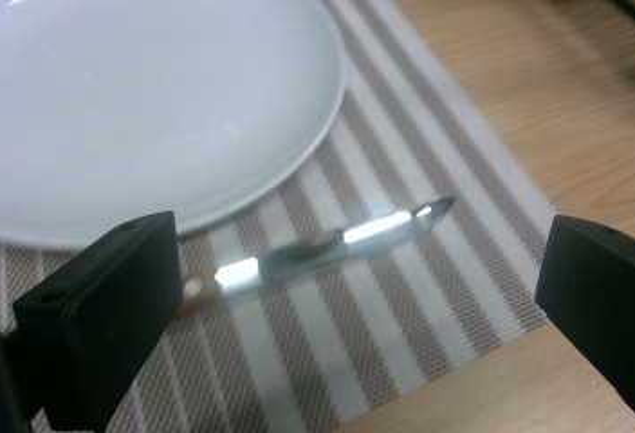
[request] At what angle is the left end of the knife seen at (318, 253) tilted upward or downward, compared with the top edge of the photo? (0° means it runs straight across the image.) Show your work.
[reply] Ends: left (175, 299); right (456, 207)
Result: Down by 18 degrees.
